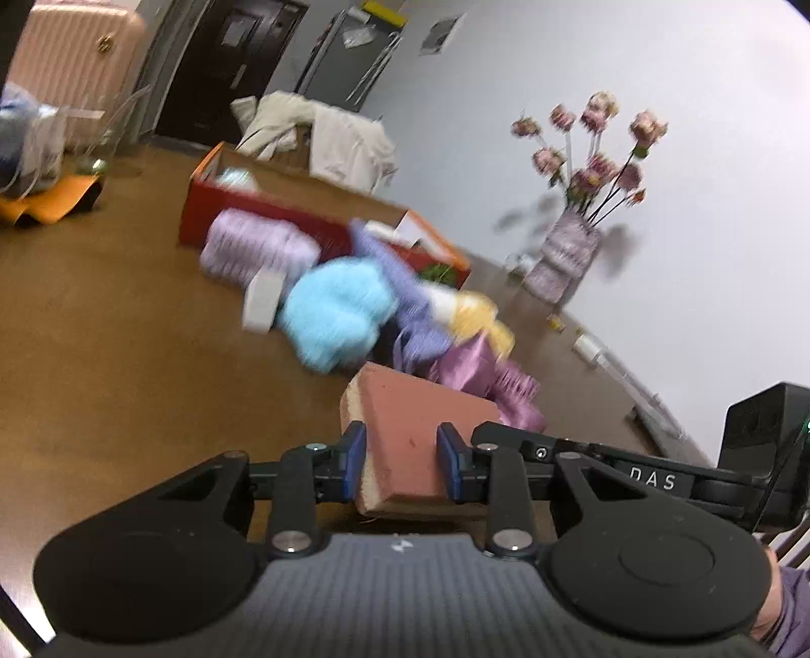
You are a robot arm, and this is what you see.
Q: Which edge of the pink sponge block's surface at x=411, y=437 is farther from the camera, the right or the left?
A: the right edge
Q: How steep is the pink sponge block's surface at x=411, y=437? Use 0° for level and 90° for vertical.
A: 6 degrees
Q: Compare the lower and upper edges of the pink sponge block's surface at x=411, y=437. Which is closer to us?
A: the lower edge
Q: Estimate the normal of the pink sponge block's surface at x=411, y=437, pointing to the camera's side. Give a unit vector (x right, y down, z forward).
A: x=0.45, y=-0.74, z=-0.50
